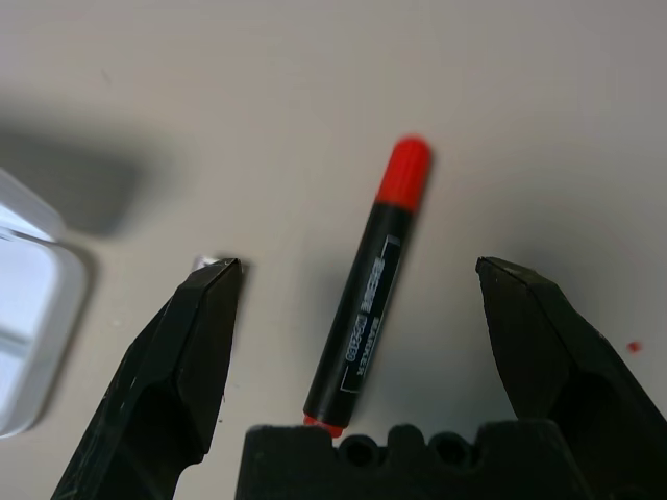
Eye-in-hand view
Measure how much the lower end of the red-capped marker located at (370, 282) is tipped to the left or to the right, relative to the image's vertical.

to the left by 18 degrees

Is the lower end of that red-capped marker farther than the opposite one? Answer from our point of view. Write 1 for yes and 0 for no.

0

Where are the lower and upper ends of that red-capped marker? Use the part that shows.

(321, 432) and (416, 136)

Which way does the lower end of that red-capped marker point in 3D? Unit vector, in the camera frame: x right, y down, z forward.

[-0.32, 0.93, -0.17]

